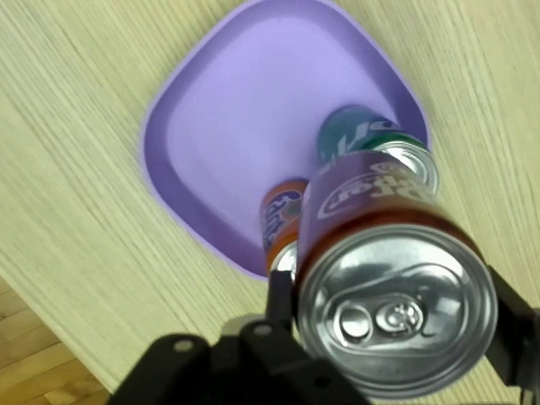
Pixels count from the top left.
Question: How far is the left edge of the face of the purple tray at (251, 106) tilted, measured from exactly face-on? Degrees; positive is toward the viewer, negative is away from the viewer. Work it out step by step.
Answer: Normal (right, down, forward): x=0.03, y=0.35, z=-0.94
Result: 0

